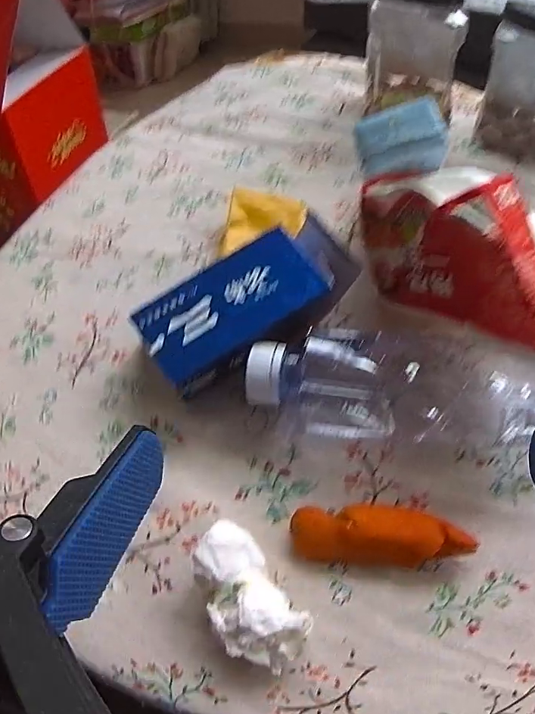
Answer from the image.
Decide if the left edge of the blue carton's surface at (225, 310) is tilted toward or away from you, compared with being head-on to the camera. away from me
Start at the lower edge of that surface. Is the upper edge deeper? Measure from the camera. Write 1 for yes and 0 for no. 1
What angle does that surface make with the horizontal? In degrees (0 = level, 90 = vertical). 18 deg
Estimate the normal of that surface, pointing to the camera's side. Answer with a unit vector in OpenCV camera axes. [-0.31, -0.34, -0.89]
